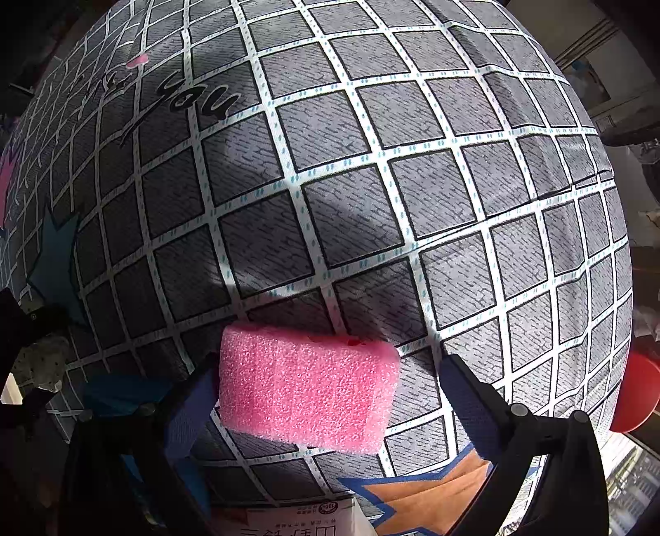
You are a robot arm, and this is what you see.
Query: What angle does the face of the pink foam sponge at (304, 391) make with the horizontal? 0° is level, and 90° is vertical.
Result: 5 degrees
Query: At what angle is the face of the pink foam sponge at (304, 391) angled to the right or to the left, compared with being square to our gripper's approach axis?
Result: Left by 3 degrees
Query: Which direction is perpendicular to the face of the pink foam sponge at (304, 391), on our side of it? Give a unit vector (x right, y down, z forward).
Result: (-0.06, -0.03, -1.00)
